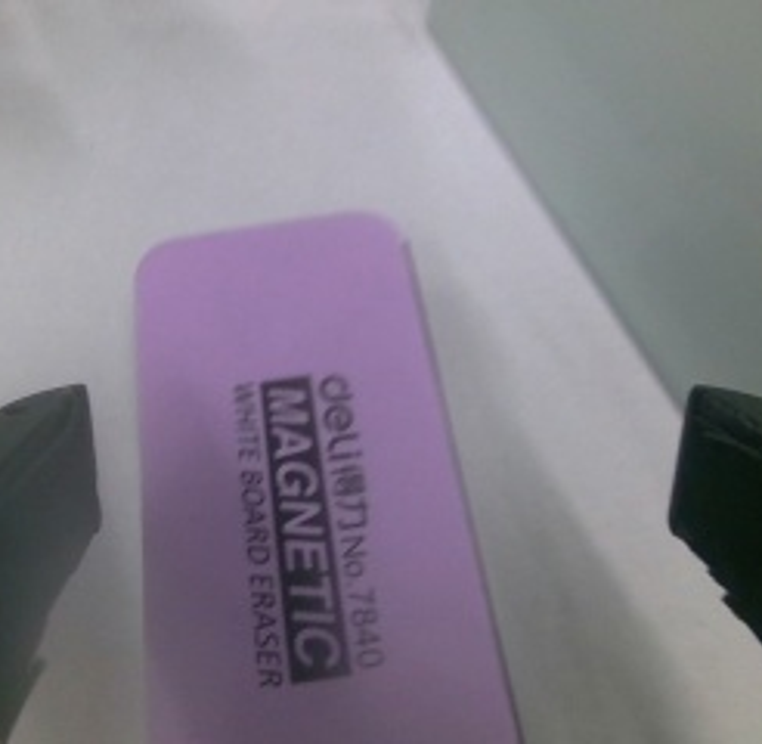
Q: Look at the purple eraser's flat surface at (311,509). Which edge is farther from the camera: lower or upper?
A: Upper.
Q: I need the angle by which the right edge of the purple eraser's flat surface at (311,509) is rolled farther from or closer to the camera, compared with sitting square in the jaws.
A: Closer by 5°.
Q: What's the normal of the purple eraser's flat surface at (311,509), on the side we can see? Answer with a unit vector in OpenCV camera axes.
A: [0.01, -0.43, -0.90]
